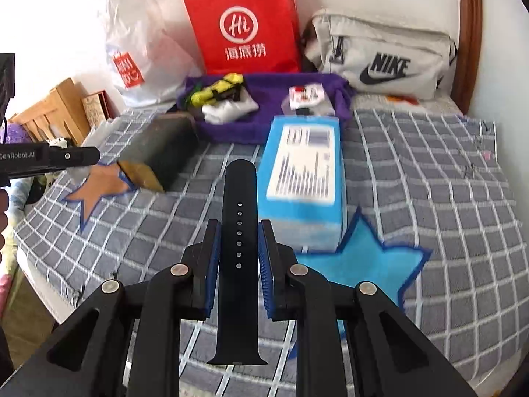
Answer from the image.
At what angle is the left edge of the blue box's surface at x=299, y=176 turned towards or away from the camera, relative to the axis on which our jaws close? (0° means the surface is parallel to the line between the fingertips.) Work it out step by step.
Normal (right, down, forward): (-0.12, -0.59, -0.80)
Line between the fingertips: (0.99, 0.00, 0.11)
Result: 12° away from the camera
